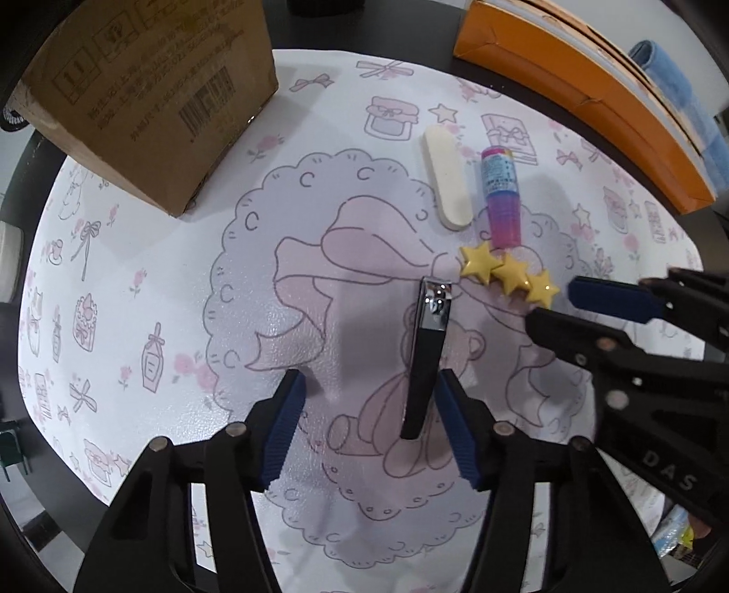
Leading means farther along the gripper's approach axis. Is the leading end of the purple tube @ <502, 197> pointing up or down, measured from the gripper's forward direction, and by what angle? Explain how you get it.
Ends: upper <494, 146>; lower <507, 248>
Axis, lower to upper (right, down, forward): [-0.01, -1.00, 0.01]
Fingers: [0.01, -0.25, 0.97]
Result: Up by 75 deg.
